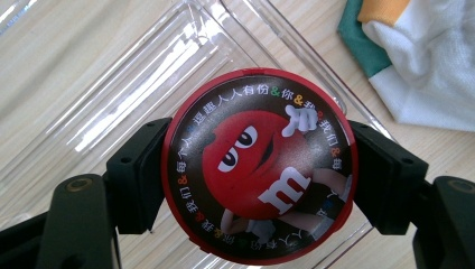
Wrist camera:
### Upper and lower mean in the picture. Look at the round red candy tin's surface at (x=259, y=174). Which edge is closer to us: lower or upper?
Upper

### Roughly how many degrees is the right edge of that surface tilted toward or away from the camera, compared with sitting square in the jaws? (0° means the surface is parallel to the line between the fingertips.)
2 degrees toward

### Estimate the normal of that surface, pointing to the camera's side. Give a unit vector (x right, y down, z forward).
[-0.03, 0.09, -1.00]

